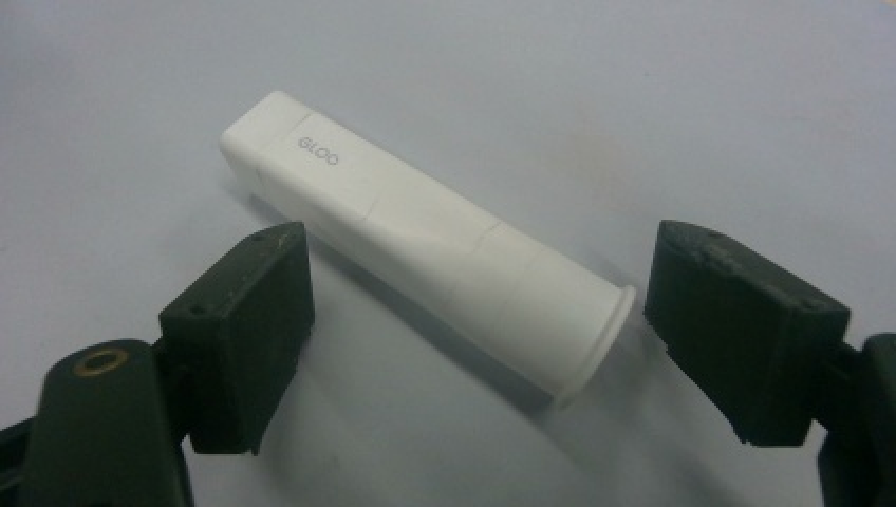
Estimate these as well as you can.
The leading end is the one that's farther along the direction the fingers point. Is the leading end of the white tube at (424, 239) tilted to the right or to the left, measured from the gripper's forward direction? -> to the left
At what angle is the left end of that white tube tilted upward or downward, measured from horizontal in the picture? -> 34° upward
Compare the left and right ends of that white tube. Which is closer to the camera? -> the right end
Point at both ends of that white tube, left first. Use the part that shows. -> (237, 113) and (602, 358)
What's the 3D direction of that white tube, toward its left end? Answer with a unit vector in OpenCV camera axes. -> x=-0.80, y=-0.54, z=0.25
